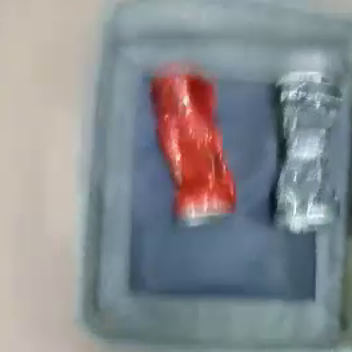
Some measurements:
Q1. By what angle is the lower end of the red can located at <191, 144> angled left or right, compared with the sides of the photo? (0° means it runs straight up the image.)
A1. Right by 12°

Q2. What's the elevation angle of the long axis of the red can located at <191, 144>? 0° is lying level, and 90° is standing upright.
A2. 4°

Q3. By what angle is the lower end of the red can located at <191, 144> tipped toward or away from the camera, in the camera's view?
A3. Toward the camera by 20°

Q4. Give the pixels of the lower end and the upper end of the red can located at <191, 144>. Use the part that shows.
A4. <208, 221> and <175, 68>

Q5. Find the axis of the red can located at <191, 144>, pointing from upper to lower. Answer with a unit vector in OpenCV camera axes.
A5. [0.20, 0.94, -0.28]

